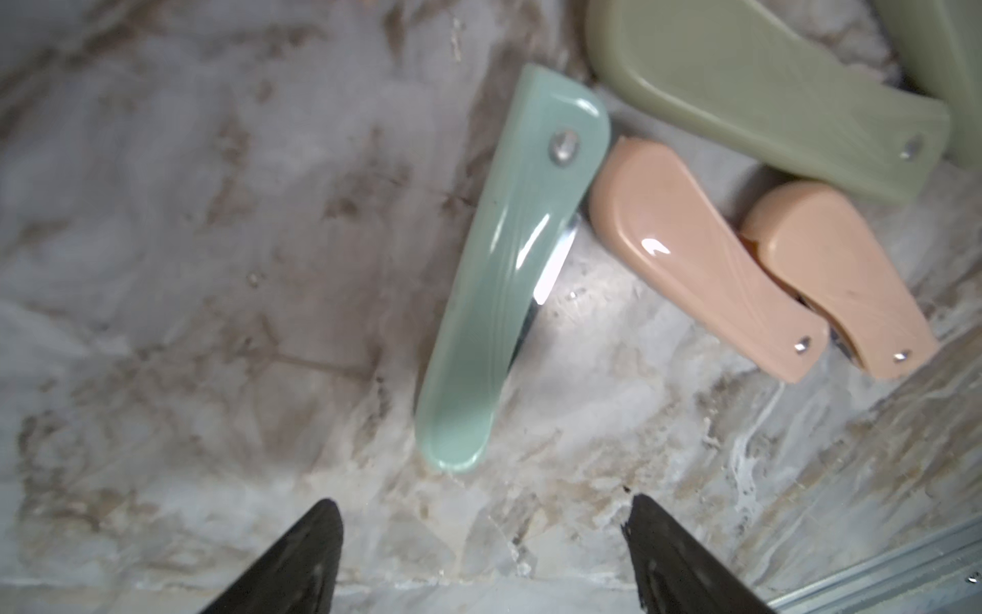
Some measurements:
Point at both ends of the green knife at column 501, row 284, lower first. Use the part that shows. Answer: column 432, row 466 and column 578, row 81
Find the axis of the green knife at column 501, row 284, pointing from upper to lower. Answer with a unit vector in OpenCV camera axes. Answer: [-0.35, 0.86, 0.37]
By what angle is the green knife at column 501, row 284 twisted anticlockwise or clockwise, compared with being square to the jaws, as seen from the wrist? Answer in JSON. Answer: {"direction": "clockwise", "degrees": 20}
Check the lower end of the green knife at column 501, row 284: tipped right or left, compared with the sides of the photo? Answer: Left.
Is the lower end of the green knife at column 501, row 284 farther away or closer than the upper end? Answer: Farther away.
